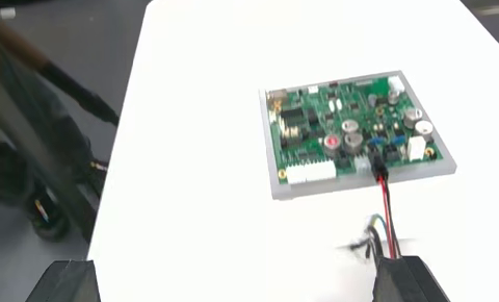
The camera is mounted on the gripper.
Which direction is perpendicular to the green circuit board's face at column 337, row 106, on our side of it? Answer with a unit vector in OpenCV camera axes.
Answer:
(-0.15, -0.65, -0.75)
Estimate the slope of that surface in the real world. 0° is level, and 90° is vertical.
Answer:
1°.
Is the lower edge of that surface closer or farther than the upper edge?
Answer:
Closer.
